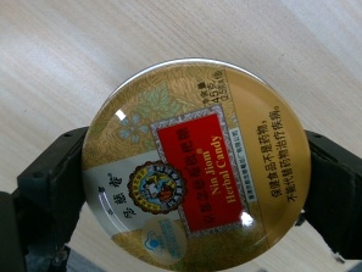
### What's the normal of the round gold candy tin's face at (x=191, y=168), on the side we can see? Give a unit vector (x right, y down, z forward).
x=0.01, y=0.24, z=-0.97

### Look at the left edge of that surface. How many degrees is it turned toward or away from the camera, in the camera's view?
Toward the camera by 3°.

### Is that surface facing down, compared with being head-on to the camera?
Yep.

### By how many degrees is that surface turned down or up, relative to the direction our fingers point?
Up by 6°.

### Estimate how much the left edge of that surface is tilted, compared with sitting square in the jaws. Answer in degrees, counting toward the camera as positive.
-3

